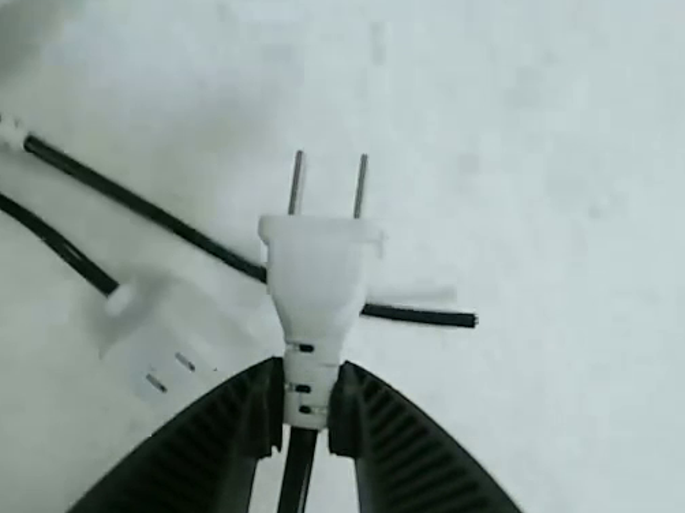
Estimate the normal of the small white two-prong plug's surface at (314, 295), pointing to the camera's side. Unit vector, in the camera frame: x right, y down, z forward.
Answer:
(-0.05, 0.24, -0.97)
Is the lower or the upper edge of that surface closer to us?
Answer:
Upper
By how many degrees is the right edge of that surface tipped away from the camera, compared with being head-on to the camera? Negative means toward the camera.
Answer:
-5
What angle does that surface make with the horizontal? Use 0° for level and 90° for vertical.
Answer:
14°
